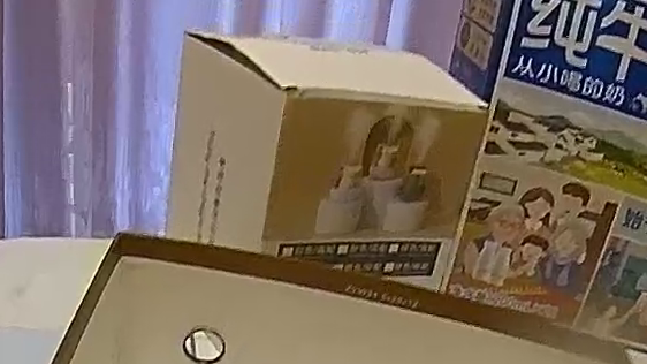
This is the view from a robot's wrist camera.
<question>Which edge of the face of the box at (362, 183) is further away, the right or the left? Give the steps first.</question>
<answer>Normal (right, down, forward): [0.46, 0.40, -0.79]
Result: the right edge</answer>
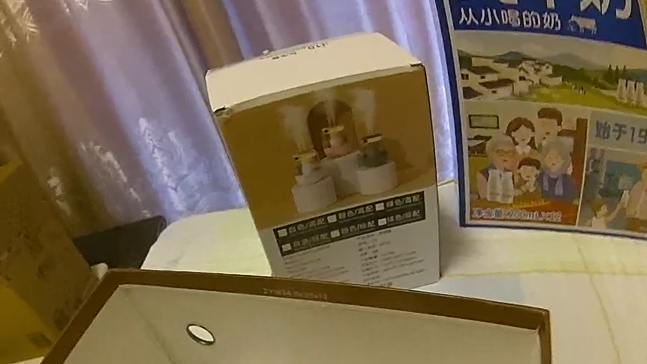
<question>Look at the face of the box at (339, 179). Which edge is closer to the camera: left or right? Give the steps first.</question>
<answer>Normal (right, down, forward): [0.22, 0.45, -0.86]
Result: the left edge</answer>
